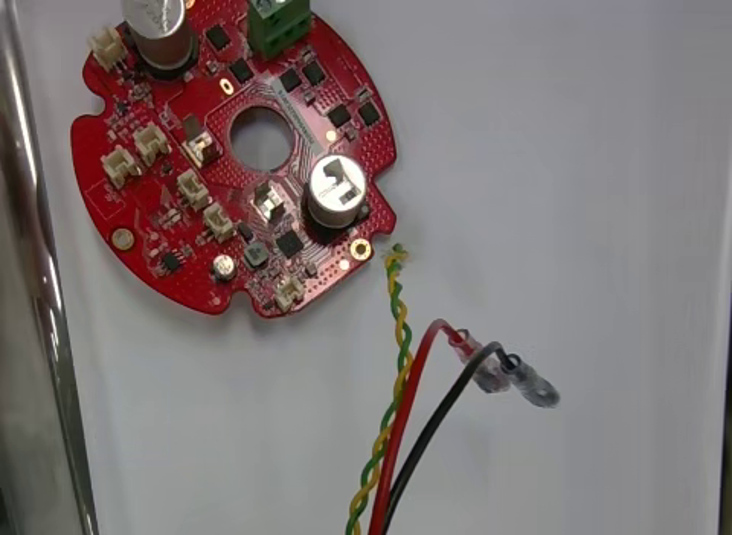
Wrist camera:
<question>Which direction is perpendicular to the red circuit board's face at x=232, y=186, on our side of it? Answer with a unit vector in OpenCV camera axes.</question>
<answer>x=0.16, y=-0.25, z=-0.95</answer>
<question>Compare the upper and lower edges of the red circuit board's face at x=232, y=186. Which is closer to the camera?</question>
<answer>Lower.</answer>
